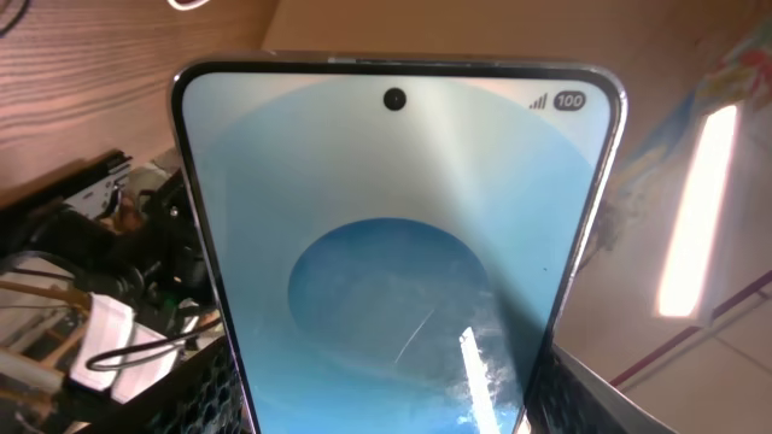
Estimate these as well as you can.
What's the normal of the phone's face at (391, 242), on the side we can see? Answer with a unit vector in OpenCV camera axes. x=-0.02, y=0.42, z=-0.91
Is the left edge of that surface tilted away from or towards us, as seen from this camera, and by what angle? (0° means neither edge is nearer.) 0 degrees
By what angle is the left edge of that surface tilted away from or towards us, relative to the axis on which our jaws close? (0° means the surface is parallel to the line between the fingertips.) 1 degree away
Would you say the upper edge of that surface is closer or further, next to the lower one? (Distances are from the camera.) closer
